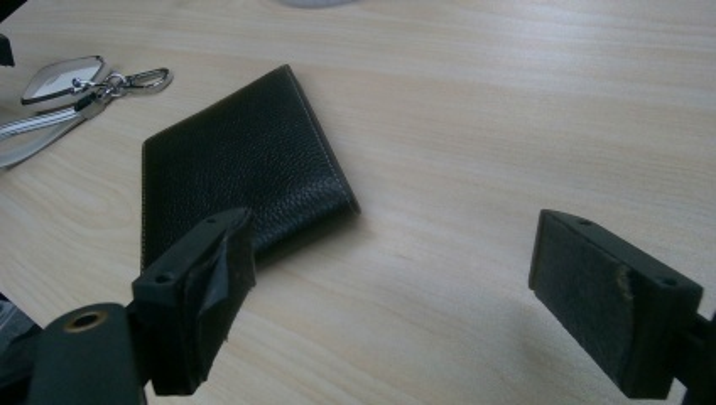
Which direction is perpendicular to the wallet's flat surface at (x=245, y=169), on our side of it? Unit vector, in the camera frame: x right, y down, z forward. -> x=-0.30, y=-0.49, z=-0.82
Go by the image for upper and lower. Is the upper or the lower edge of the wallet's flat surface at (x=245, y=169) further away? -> Upper
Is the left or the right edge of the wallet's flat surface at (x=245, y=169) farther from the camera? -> Left
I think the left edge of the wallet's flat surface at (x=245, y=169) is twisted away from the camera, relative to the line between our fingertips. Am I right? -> Yes
